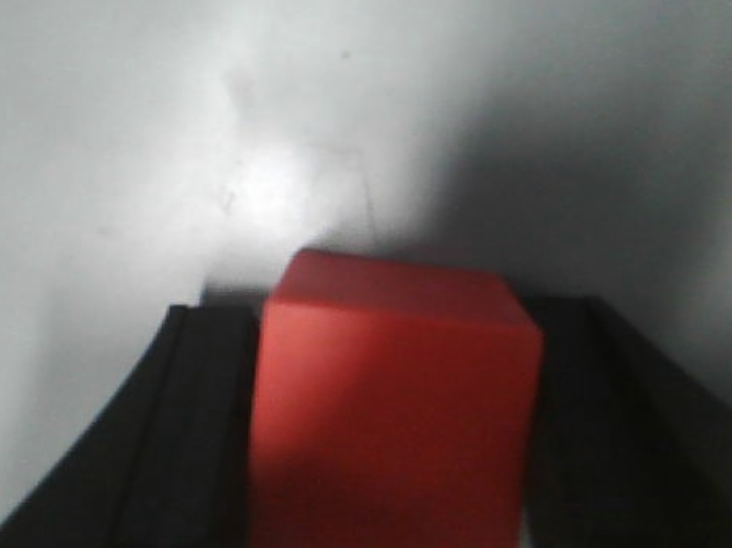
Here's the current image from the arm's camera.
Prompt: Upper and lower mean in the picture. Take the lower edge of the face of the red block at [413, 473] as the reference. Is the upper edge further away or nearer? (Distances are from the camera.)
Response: nearer

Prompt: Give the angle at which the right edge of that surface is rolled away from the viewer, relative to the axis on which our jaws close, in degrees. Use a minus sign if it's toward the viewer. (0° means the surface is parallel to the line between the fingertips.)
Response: 1

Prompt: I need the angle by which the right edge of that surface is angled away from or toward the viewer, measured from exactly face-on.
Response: away by 5 deg

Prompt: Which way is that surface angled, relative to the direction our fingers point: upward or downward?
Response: up

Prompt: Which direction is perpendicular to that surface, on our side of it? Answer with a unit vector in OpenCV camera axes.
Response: (0.02, 0.20, -0.98)

